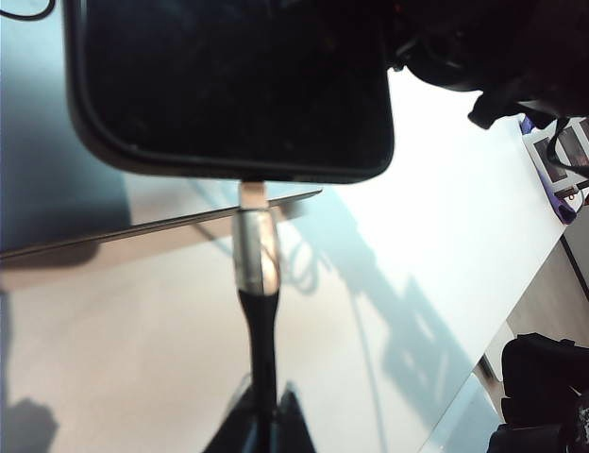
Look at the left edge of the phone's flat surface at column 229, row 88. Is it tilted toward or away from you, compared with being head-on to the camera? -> toward me
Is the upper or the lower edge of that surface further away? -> the upper edge
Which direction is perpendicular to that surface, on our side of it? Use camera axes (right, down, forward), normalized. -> [0.51, -0.11, -0.85]
